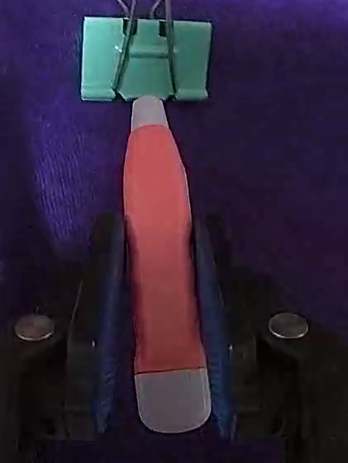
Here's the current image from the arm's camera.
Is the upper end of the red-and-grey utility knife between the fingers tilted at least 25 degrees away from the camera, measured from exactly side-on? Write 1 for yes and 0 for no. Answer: 0
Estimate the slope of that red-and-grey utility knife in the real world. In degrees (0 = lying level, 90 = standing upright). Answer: 3 degrees.
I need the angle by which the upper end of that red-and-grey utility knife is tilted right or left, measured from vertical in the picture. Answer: Left by 5 degrees.
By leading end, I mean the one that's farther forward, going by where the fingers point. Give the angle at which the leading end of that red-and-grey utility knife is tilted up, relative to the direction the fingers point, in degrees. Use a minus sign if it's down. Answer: 41
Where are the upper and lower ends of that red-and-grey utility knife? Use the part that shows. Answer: (148, 97) and (177, 433)
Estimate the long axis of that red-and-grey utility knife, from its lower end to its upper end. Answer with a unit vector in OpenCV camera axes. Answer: [-0.09, -0.94, 0.32]
